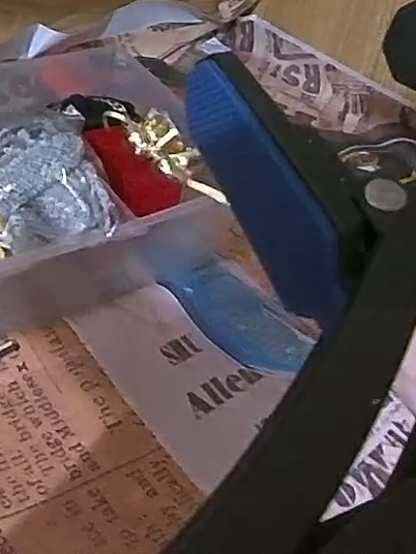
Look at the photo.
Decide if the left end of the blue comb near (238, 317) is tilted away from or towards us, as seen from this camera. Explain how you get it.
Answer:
Ends: left (176, 265); right (301, 367)
Axis, right to left (right, down, forward): [-0.71, -0.62, 0.34]
Result: Away.
